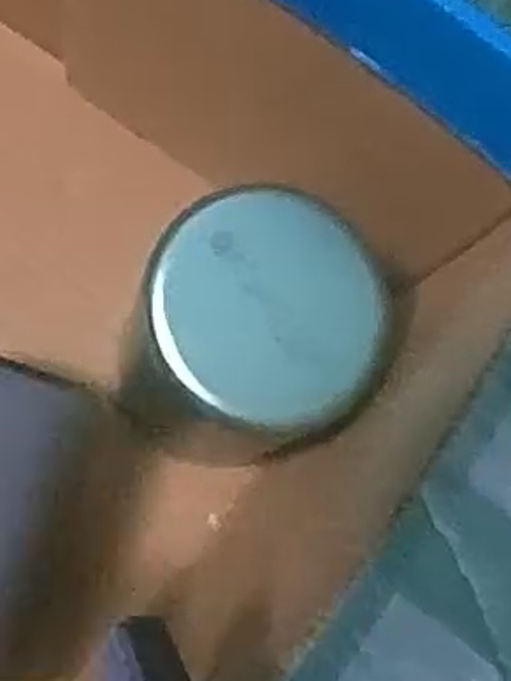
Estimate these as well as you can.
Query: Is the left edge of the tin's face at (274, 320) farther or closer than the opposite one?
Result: closer
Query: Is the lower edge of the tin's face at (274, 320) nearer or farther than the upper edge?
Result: nearer
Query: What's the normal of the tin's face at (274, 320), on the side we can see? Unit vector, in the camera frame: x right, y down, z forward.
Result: (0.17, -0.18, -0.97)
